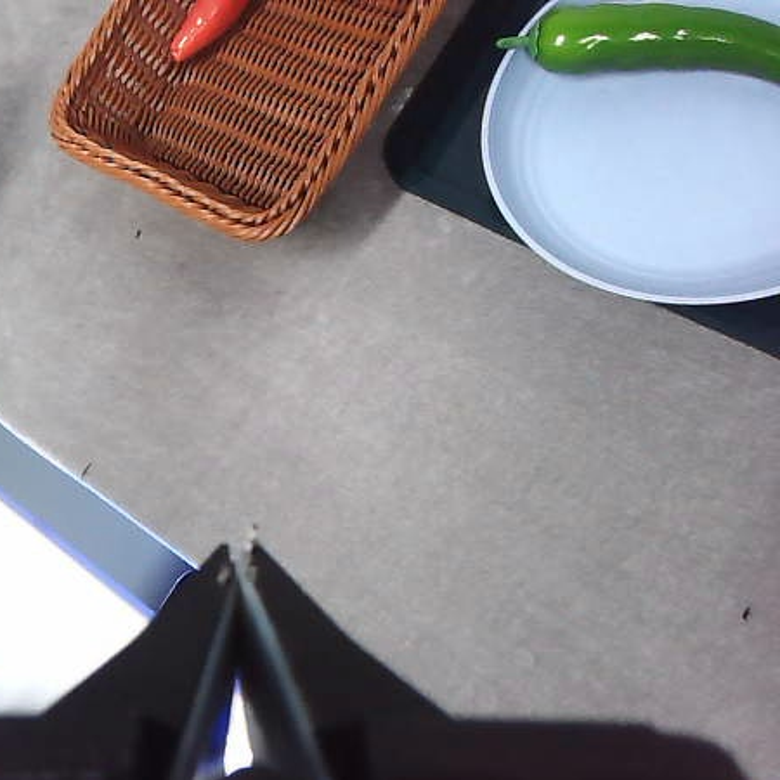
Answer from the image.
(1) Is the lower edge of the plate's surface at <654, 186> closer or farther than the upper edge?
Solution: closer
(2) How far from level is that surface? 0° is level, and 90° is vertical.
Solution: 2°
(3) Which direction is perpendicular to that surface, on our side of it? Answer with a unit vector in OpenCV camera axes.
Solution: [-0.19, -0.27, -0.94]
